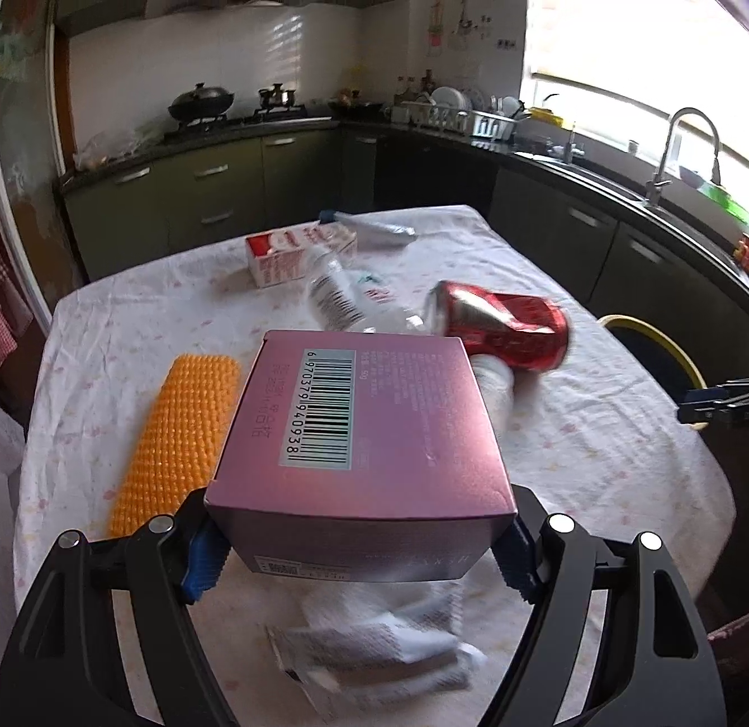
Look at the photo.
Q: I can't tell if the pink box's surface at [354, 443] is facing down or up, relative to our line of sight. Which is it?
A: up
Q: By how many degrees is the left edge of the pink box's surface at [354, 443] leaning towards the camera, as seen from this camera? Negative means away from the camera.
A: 2
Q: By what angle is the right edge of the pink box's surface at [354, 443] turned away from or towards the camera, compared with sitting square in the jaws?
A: 1° away
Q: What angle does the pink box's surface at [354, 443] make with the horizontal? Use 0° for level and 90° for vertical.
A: 6°
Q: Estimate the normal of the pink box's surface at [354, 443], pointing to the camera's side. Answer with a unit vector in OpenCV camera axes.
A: [0.07, -0.78, -0.62]
